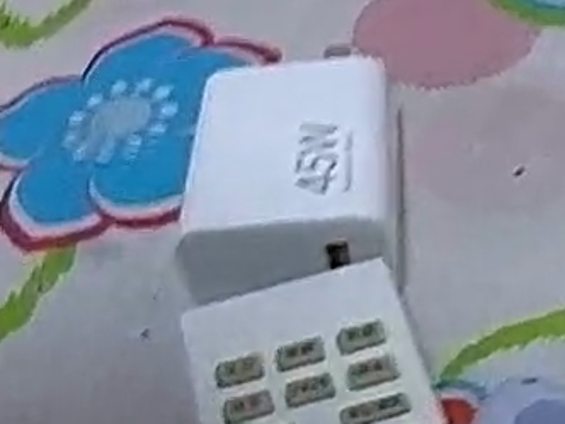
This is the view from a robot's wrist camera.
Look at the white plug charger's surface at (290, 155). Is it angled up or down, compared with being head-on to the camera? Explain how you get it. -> Normal (right, down, forward): [-0.19, -0.70, -0.69]
Result: up
